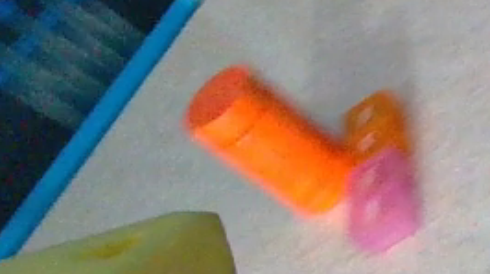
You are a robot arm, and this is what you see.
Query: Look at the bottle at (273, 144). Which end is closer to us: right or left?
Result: The left end.
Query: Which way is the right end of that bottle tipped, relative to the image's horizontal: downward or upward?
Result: Downward.
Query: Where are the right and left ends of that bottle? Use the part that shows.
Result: (342, 197) and (201, 89)
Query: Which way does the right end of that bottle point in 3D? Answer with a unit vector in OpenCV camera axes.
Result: [0.69, 0.56, 0.45]
